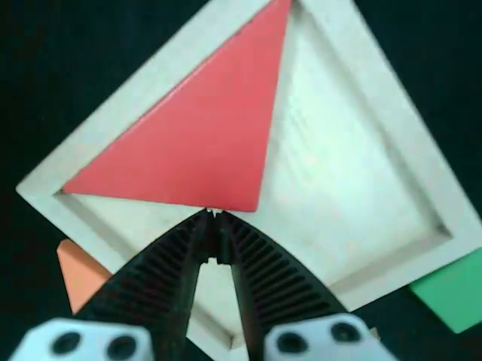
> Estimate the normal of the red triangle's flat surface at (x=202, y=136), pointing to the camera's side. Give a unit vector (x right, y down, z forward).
[-0.01, 0.41, -0.91]
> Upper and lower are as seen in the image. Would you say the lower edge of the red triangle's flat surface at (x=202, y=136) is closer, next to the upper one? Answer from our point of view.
no
